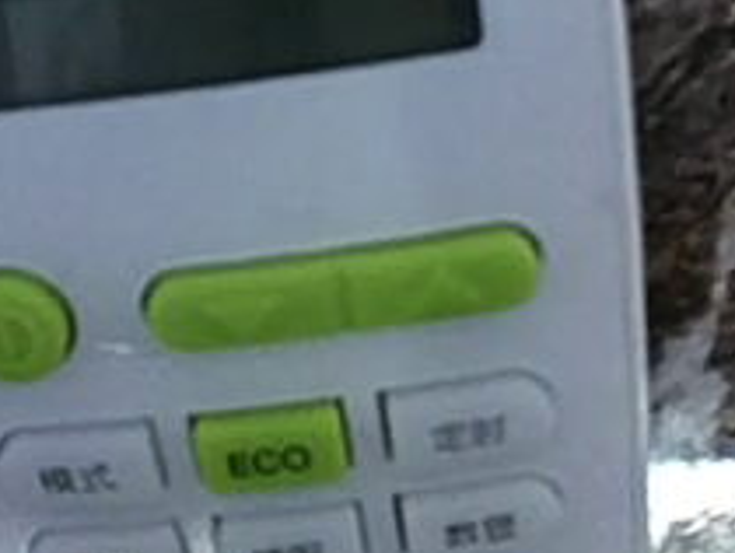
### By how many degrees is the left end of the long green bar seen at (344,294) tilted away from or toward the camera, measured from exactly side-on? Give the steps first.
Ends: left (145,317); right (542,263)
Axis, right to left (right, down, forward): [-0.99, 0.14, -0.03]
Result: 1 degree toward.

